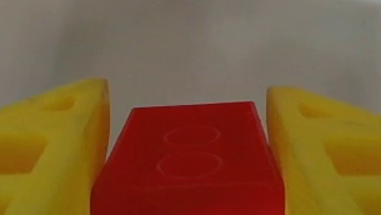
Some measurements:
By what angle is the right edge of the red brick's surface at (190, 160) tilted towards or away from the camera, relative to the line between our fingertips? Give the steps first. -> Normal (right, down, forward): x=-0.04, y=-0.93, z=-0.37
Line between the fingertips: x=1.00, y=0.00, z=0.00
Result: 3 degrees towards.
